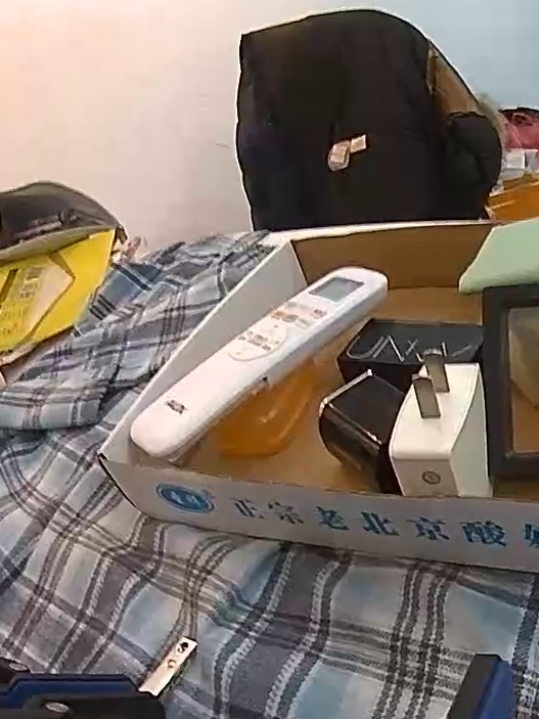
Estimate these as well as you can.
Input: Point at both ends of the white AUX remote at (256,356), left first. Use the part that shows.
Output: (140,453) and (380,270)
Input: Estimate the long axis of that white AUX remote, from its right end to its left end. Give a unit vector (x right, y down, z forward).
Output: (-0.74, 0.53, -0.41)
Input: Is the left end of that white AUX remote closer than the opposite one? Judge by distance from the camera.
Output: yes
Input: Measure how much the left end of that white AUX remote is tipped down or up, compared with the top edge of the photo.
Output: 37° down
